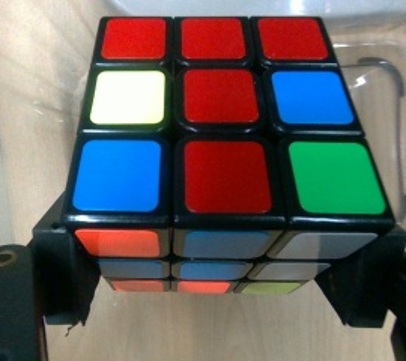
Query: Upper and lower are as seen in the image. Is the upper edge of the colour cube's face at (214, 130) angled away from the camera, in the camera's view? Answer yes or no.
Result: yes
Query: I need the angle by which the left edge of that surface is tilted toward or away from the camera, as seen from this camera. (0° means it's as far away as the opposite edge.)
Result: toward the camera by 7 deg
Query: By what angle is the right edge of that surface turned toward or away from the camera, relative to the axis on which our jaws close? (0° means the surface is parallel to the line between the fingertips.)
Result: toward the camera by 1 deg
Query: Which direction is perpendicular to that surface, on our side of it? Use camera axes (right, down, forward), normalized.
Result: x=0.08, y=-0.43, z=-0.90
